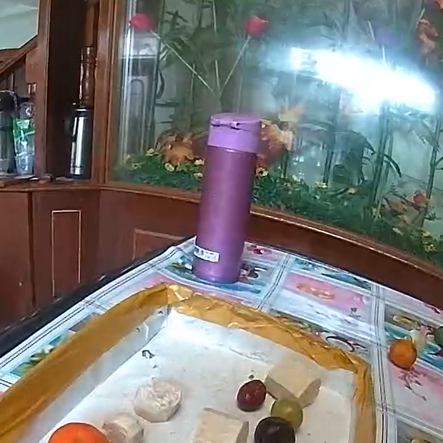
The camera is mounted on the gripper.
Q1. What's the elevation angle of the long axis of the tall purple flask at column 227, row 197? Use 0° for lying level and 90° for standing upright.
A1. 88°

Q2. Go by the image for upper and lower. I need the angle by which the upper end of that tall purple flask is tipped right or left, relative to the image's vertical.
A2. 8° right

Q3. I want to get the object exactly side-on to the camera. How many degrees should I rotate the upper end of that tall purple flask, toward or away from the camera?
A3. turn it 6° away from the camera

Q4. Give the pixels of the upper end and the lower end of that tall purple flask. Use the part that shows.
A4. column 237, row 113 and column 214, row 282

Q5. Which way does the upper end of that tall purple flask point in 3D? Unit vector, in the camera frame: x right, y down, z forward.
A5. (0.16, -0.98, -0.15)

